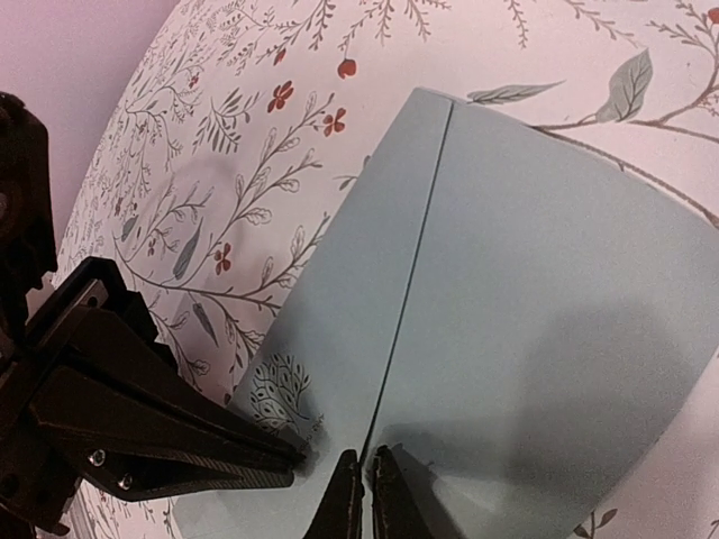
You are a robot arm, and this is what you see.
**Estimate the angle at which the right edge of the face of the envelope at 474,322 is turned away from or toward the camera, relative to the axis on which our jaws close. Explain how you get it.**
Normal (right, down, forward): x=-0.58, y=-0.21, z=-0.78
Line between the fingertips: x=1.00, y=-0.02, z=-0.01
Result: 35 degrees toward the camera

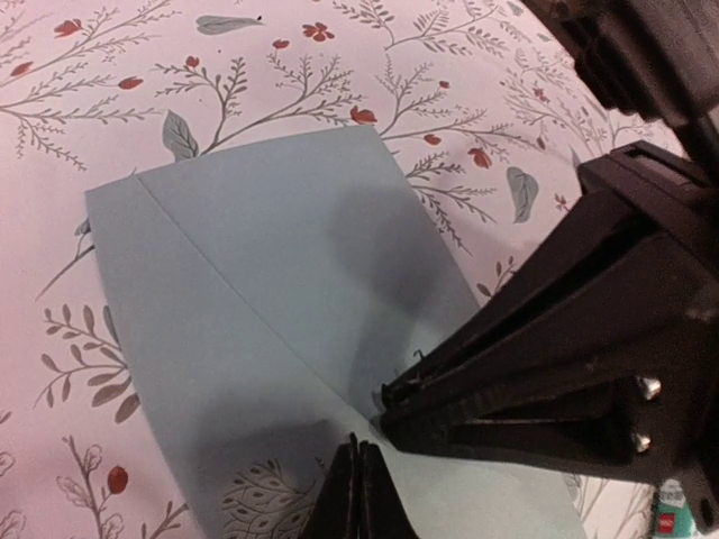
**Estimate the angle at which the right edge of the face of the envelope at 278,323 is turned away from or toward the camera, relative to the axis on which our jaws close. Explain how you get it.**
Normal (right, down, forward): x=0.31, y=-0.37, z=-0.88
Line between the fingertips: x=1.00, y=0.00, z=0.00
Result: 18 degrees away from the camera

